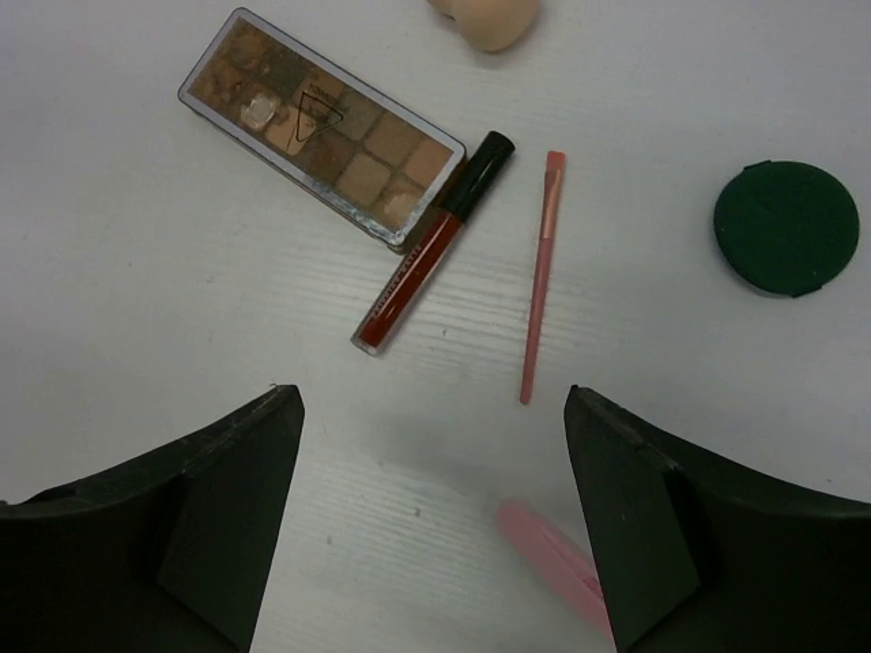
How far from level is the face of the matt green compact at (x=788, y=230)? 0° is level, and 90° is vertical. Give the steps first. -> Normal (right, down, forward): (-0.13, -0.08, -0.99)
Up: (-0.15, -0.09, -0.99)
Result: 1 degree
